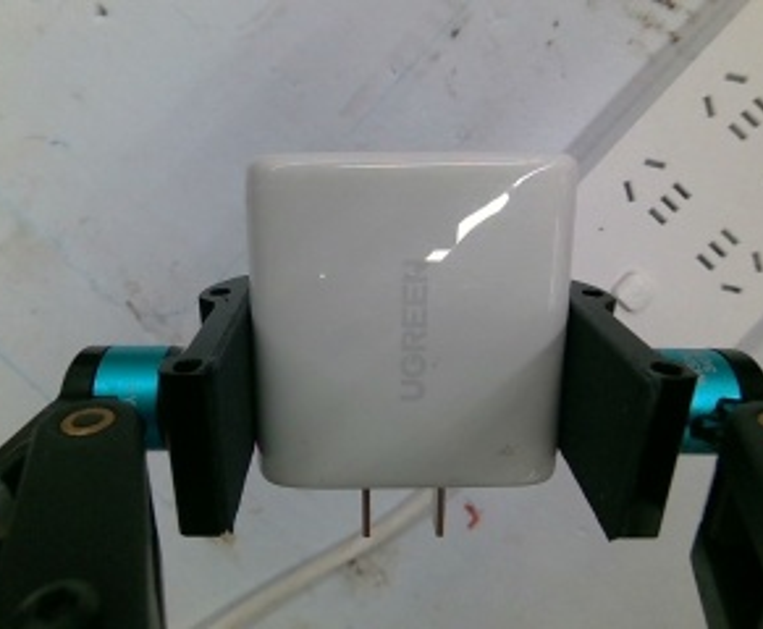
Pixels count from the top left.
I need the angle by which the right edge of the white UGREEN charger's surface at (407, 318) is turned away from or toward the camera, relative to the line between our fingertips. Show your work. Normal (right, down, forward): (0.05, 0.24, -0.97)
Line between the fingertips: (1.00, 0.00, 0.06)
Result: 0 degrees
